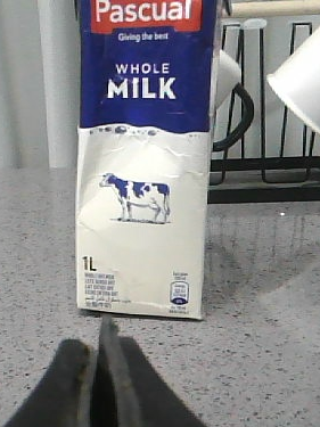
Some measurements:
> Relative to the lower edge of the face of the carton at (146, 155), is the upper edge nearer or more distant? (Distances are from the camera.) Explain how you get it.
Normal (right, down, forward): (-0.13, 0.28, -0.95)
Result: Nearer
